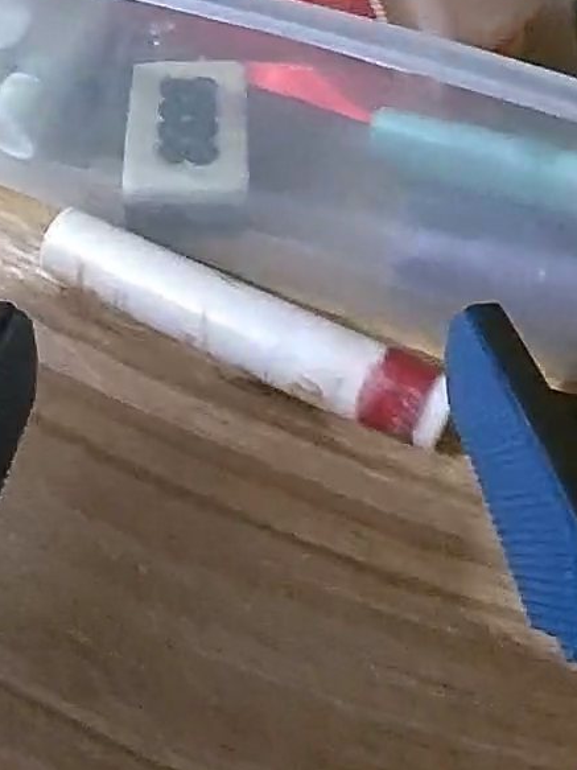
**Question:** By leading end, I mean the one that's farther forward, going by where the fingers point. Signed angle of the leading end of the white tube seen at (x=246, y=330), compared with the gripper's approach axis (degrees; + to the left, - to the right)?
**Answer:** 64

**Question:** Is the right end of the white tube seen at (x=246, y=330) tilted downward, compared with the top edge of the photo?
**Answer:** yes

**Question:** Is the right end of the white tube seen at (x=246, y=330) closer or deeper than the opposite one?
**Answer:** closer

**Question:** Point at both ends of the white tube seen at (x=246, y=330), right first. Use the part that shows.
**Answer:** (x=449, y=418) and (x=46, y=232)

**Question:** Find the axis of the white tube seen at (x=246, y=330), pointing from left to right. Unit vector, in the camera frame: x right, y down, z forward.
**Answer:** (0.89, 0.42, -0.17)

